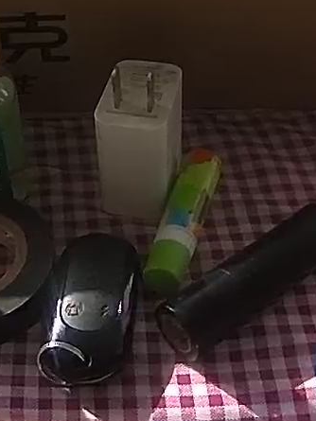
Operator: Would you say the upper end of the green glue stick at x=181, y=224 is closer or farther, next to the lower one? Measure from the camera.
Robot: farther
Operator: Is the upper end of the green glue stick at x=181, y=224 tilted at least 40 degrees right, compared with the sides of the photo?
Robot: no
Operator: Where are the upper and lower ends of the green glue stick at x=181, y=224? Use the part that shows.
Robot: x=206, y=149 and x=155, y=298
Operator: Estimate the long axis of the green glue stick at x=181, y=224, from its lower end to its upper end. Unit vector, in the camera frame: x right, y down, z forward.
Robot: x=0.28, y=-0.75, z=0.60
